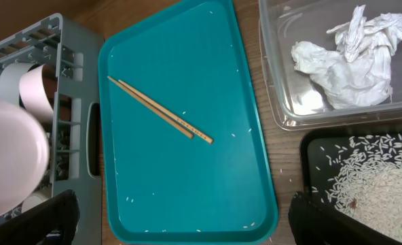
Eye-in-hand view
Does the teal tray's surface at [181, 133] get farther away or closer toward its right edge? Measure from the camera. closer
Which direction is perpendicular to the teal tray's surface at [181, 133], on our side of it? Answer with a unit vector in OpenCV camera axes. [-0.37, -0.13, -0.92]
